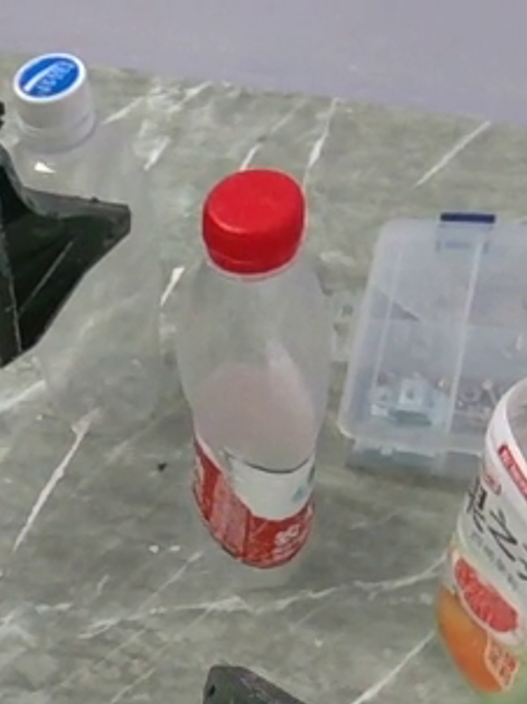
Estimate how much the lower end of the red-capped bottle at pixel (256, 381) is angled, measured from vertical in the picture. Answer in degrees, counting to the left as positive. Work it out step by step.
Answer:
Ends: lower (260, 582); upper (250, 170)
Result: -1
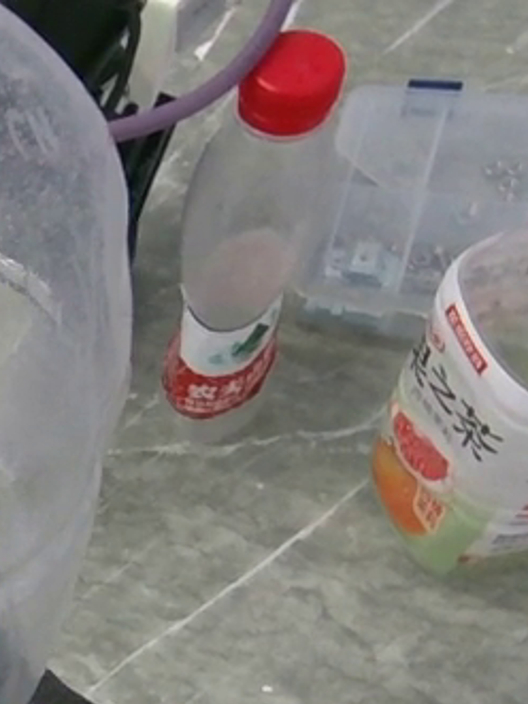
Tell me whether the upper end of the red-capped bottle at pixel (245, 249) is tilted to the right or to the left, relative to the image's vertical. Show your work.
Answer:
Ends: upper (300, 31); lower (196, 440)
Result: To the right
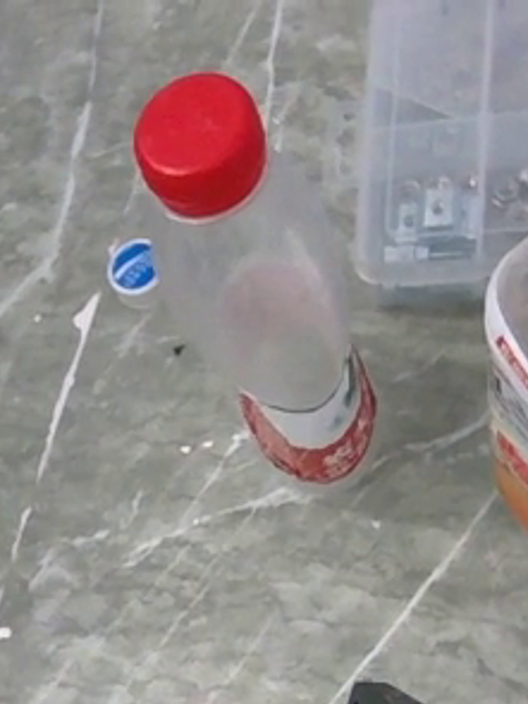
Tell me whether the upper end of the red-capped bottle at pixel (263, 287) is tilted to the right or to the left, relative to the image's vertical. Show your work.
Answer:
Ends: upper (181, 78); lower (340, 483)
Result: To the left
